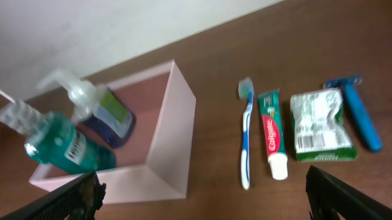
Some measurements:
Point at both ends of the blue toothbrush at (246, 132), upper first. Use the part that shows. (248, 77) and (243, 189)
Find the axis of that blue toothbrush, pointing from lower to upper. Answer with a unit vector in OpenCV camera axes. [0.19, -0.74, 0.64]
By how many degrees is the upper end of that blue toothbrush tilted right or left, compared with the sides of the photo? 2° right
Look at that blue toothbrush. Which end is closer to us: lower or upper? the lower end
